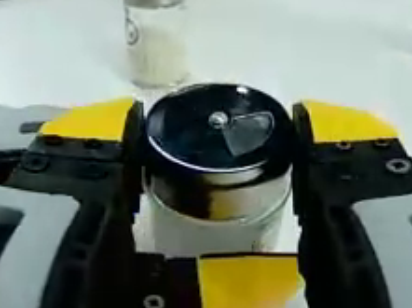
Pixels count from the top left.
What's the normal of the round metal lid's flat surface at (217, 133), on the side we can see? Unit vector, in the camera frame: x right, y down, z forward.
x=0.07, y=-0.64, z=-0.77

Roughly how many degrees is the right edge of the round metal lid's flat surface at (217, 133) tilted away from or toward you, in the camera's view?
6° away from me

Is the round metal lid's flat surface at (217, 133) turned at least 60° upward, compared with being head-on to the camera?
no

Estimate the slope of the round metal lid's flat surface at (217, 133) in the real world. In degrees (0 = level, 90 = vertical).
11°

